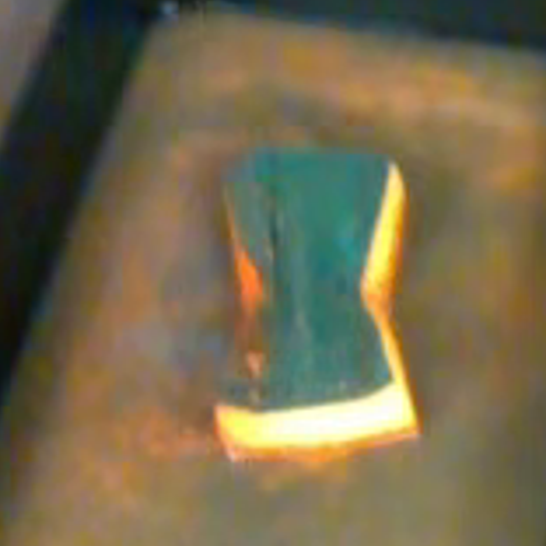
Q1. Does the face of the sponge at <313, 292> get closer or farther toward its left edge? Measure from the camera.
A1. farther

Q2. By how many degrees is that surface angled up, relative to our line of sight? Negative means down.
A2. 32

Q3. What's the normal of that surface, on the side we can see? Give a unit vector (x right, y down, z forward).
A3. (-0.18, -0.53, -0.83)

